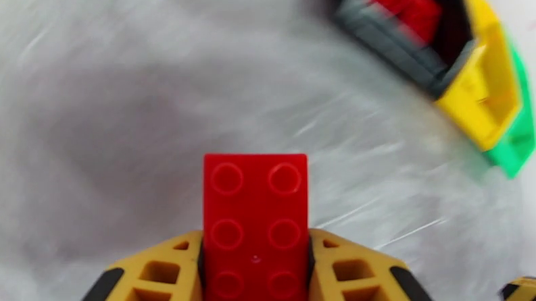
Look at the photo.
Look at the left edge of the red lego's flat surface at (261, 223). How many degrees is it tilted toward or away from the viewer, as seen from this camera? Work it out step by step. Normal (right, down, forward): [0.09, -0.11, -0.99]
Result: toward the viewer by 4°
